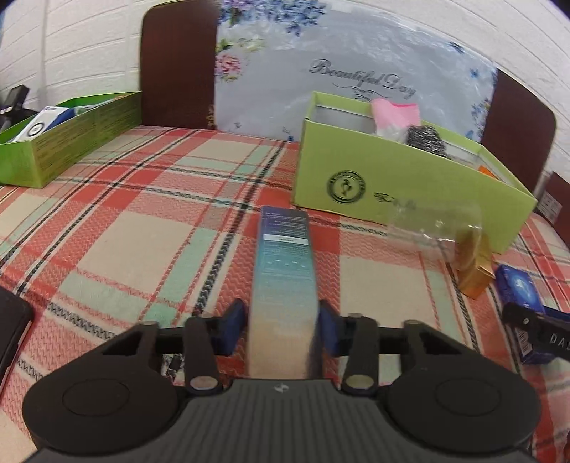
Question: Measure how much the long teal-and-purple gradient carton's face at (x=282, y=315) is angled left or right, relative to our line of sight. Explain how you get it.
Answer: Normal (right, down, forward): (0.07, -0.79, -0.61)
Result: 4° right

